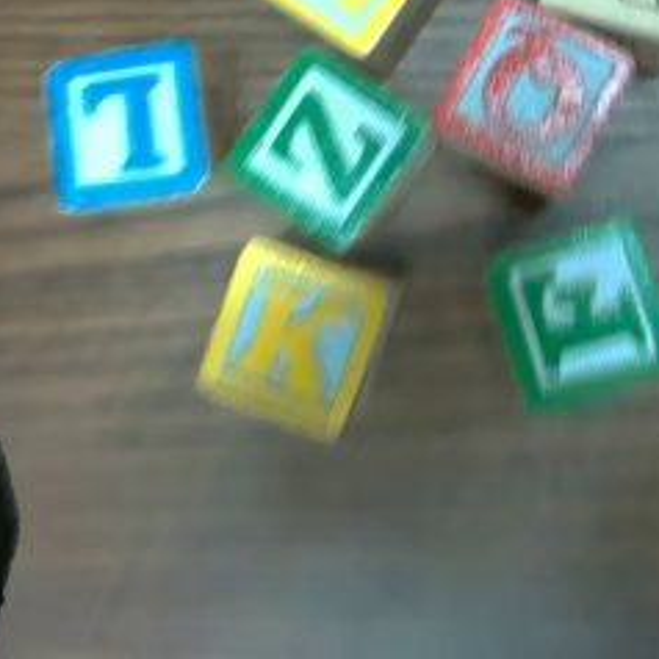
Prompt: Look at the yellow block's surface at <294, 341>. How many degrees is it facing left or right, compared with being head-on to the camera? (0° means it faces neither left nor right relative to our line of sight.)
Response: 13 deg left

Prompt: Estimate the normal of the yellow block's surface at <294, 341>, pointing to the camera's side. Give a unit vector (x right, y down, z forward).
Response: [-0.18, 0.12, -0.98]

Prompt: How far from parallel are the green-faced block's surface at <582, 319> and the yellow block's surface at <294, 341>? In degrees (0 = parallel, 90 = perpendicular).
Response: 1 deg

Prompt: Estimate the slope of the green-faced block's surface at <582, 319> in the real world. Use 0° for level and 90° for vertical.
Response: 1 deg

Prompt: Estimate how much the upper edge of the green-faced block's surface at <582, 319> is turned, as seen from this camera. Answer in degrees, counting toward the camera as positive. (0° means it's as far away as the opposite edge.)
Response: 6

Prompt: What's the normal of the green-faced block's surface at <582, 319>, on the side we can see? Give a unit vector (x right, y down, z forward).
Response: [-0.17, 0.12, -0.98]

